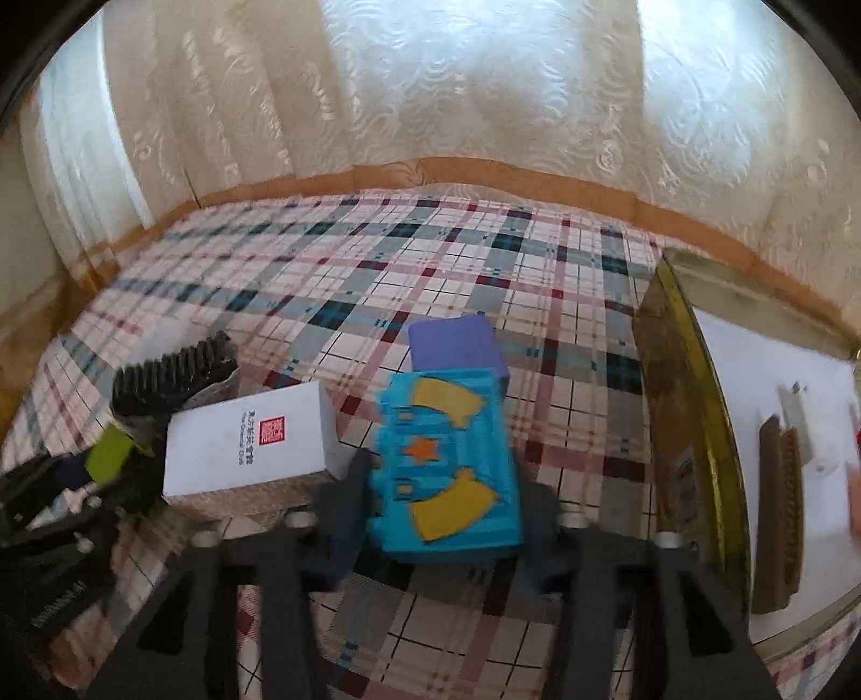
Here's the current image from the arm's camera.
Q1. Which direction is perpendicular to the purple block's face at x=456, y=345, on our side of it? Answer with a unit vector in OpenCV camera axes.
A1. (-0.06, -0.68, -0.73)

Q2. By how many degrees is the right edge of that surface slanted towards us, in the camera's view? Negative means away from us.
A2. 0

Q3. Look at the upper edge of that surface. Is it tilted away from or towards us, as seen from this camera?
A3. away

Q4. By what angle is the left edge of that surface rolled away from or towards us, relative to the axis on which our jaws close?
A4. away by 3 degrees

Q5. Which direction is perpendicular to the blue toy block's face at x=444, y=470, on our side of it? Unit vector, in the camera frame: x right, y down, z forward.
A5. (-0.03, -0.69, -0.73)

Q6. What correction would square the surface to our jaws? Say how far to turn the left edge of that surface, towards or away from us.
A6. turn it towards us by 1 degree

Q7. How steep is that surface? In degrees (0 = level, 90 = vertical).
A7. 2 degrees

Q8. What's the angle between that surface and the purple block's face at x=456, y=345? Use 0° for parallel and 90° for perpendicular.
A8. 2 degrees

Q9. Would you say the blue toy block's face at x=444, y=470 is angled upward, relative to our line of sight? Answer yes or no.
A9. yes

